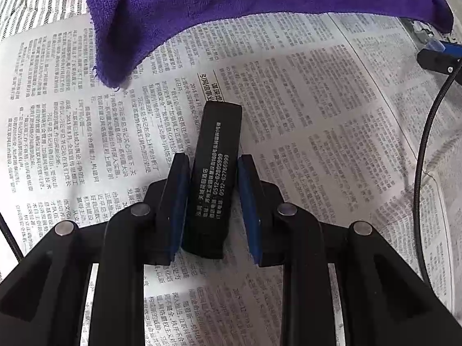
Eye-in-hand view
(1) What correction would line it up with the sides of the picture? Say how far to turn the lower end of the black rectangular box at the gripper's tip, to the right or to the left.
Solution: Turn it right by 8 degrees.
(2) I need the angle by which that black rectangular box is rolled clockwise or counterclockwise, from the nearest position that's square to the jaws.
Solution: CW by 11 degrees.
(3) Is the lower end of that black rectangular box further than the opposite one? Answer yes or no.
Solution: No.
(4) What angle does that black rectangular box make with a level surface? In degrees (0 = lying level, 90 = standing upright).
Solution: 3 degrees.
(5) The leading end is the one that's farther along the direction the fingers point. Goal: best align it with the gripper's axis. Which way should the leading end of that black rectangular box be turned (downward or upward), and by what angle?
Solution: Turn it down by 48 degrees.
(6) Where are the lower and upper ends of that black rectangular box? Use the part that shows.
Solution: (202, 258) and (224, 101)
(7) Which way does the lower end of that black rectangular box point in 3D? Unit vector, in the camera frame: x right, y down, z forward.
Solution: (-0.11, 0.98, -0.18)
